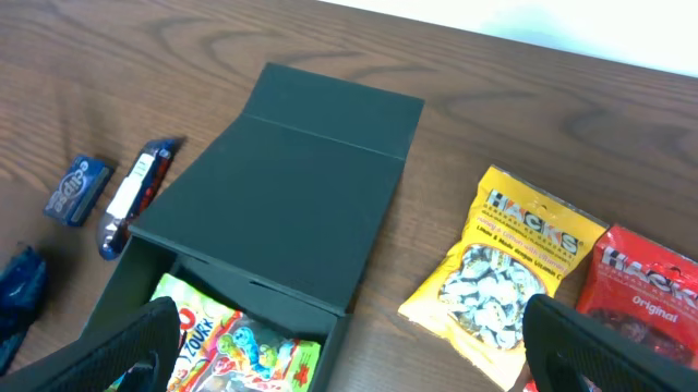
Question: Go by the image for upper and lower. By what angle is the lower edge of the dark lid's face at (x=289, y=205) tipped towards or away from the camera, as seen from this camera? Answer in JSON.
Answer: {"direction": "towards", "degrees": 41}

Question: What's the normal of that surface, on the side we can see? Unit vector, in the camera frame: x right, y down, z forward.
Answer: (0.06, -0.68, -0.73)

